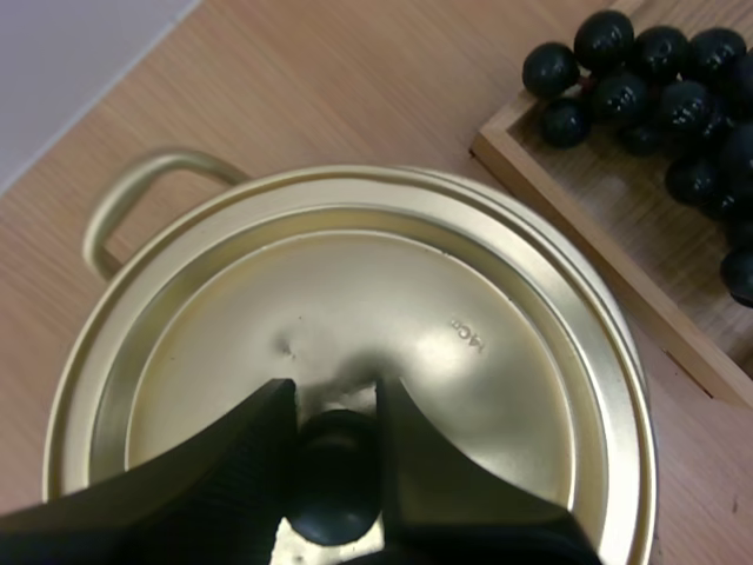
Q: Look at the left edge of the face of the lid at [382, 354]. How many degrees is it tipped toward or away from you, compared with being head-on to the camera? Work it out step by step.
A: Normal (right, down, forward): x=-0.06, y=-0.07, z=-1.00
Result: 3° away
